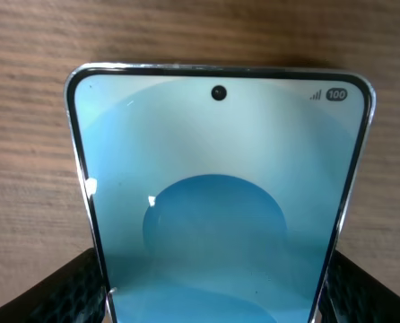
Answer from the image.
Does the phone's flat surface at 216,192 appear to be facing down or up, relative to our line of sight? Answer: down
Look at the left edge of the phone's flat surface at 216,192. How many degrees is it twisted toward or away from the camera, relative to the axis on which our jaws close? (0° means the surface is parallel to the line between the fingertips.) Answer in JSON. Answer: {"direction": "none", "degrees": 0}
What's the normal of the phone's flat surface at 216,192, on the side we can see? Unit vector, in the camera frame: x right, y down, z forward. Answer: [-0.05, 0.43, -0.90]
